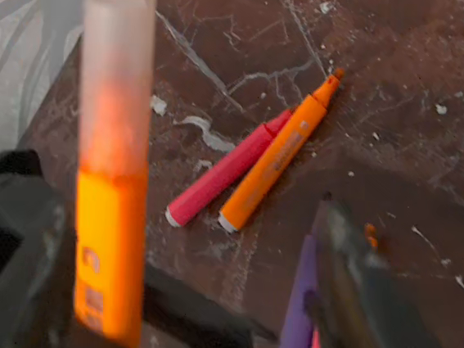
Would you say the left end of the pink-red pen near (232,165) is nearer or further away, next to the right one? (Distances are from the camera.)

further away

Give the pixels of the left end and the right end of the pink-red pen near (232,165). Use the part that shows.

(169,222) and (291,111)

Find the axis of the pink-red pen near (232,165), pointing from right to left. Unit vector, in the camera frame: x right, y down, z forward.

[-0.73, 0.57, 0.39]

